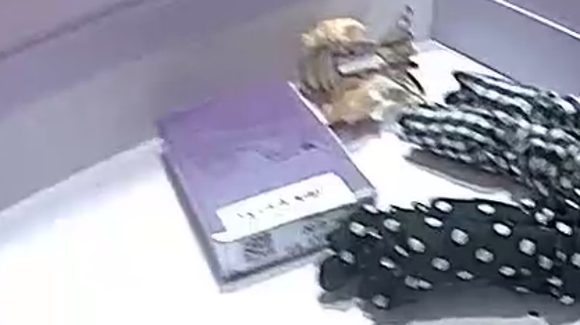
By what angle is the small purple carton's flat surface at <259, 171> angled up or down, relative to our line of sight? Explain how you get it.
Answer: Normal (right, down, forward): [-0.11, -0.84, -0.52]
Result: Up by 58°.
